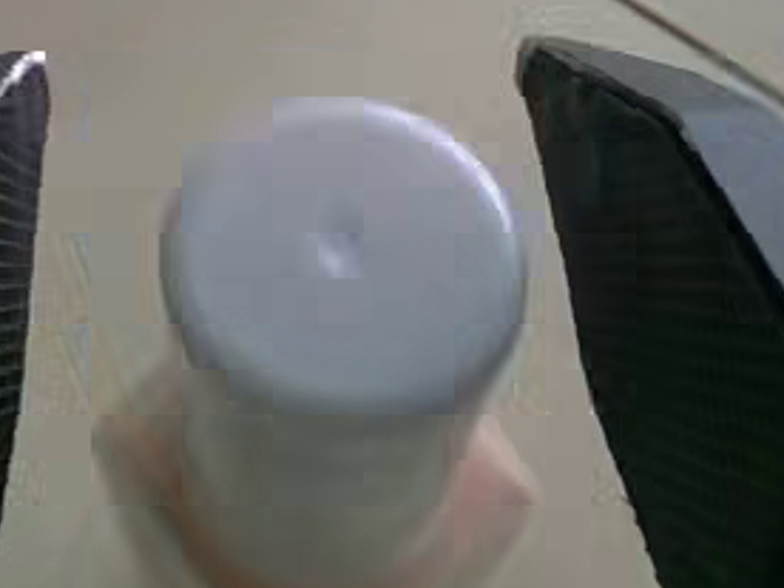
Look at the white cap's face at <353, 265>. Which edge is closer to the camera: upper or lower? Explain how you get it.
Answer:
Normal (right, down, forward): x=0.05, y=-0.38, z=-0.92
Result: Lower
